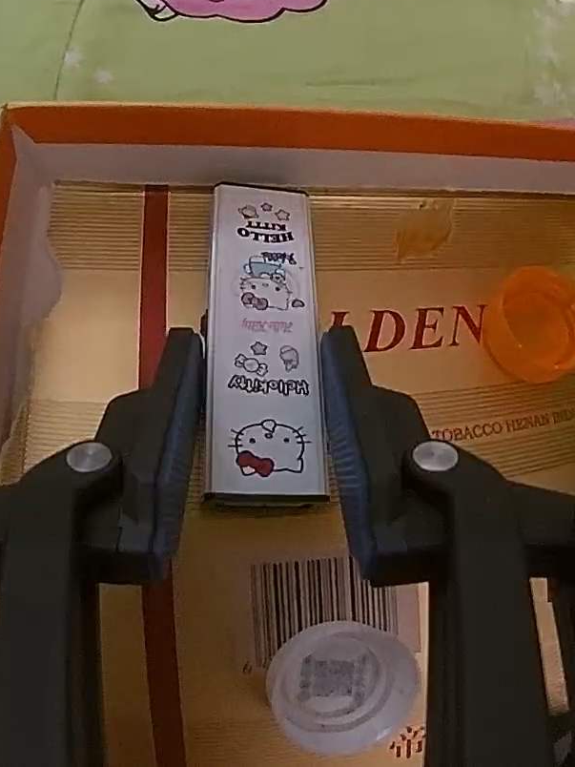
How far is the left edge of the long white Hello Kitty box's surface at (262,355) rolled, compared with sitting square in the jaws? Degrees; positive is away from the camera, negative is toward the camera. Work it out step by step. Normal (right, down, forward): [0.17, -0.36, -0.92]
Line between the fingertips: [1.00, 0.00, 0.05]
Result: -7
